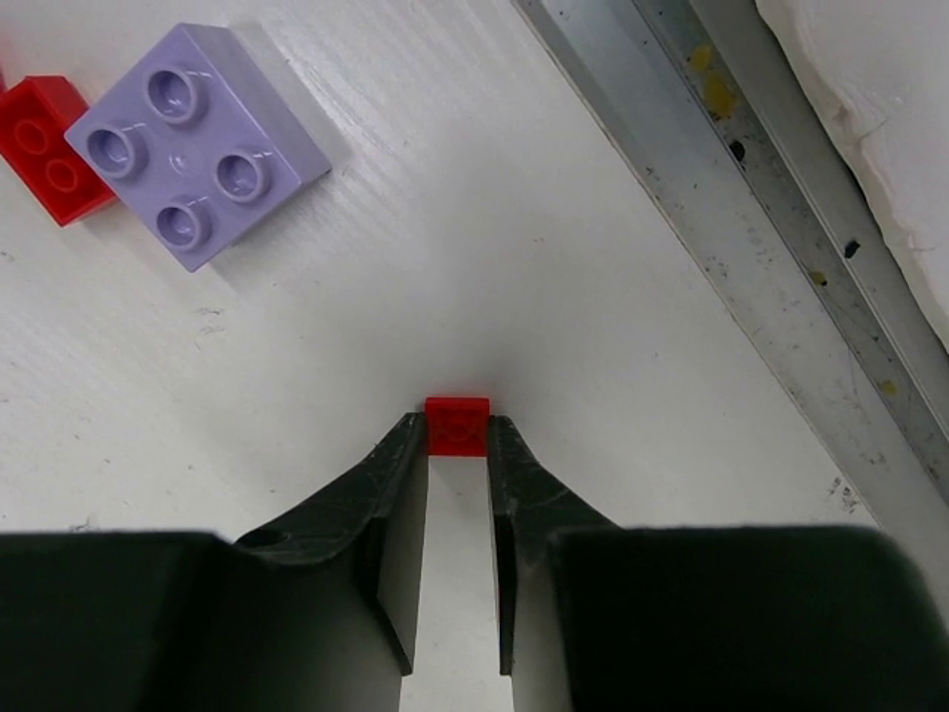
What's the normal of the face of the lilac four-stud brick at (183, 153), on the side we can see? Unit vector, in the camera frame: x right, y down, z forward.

x=-0.03, y=0.47, z=-0.88

